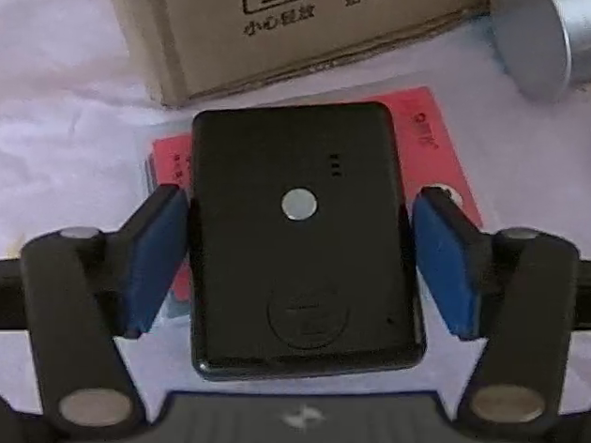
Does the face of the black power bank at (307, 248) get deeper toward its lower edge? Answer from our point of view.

Nope.

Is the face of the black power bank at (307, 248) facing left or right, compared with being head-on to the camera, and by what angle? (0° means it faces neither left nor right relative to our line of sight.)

Right by 1 deg.

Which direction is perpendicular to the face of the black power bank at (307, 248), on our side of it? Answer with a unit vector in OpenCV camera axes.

(0.00, -0.38, -0.92)

